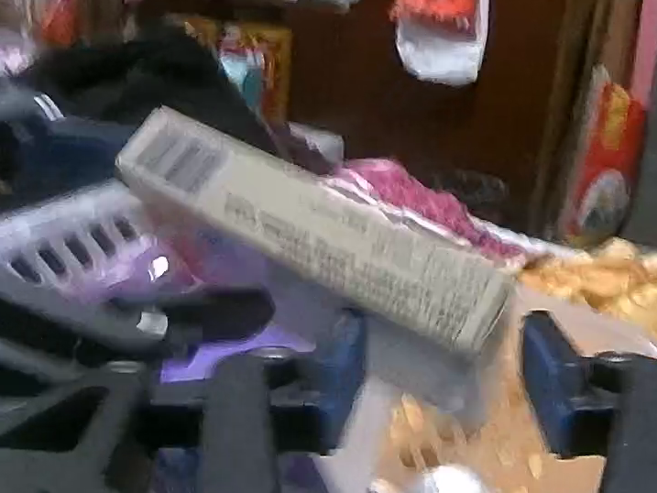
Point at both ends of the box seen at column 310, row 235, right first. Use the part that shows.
column 500, row 320 and column 124, row 143
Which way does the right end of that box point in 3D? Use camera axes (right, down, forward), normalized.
[0.78, 0.36, -0.51]
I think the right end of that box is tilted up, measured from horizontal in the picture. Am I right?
no
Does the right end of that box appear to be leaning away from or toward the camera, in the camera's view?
toward the camera
